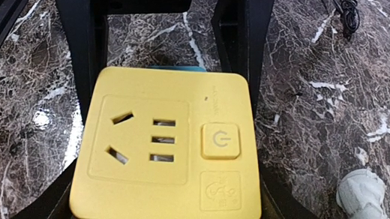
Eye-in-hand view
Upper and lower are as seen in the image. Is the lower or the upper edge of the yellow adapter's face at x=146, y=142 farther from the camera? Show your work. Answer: Normal (right, down, forward): x=0.11, y=-0.50, z=-0.86
Result: the upper edge
